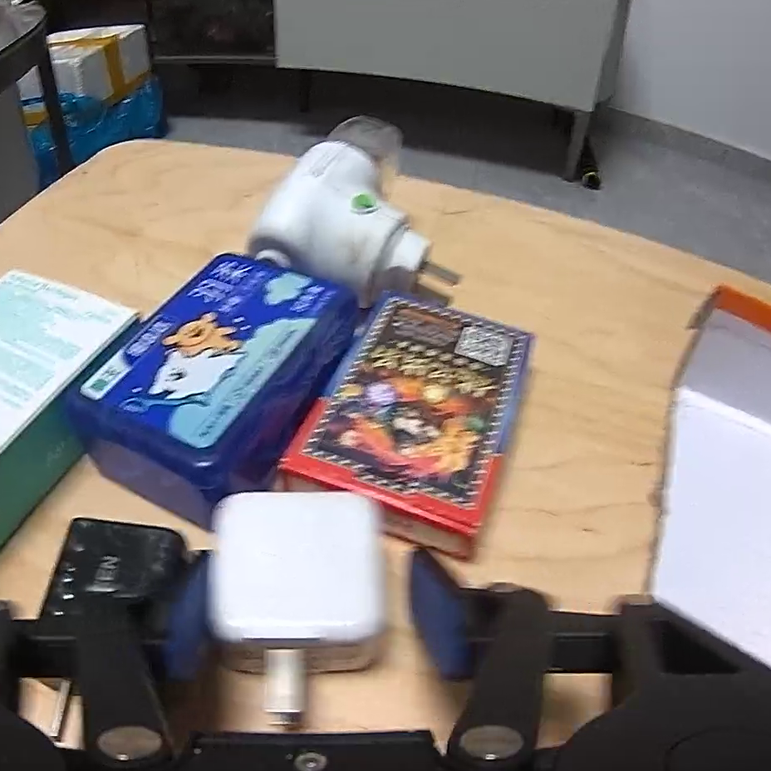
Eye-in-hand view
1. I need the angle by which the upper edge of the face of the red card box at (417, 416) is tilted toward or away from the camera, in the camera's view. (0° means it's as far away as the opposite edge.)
42 degrees away
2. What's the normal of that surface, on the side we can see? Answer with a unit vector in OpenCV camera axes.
[0.08, -0.70, -0.71]
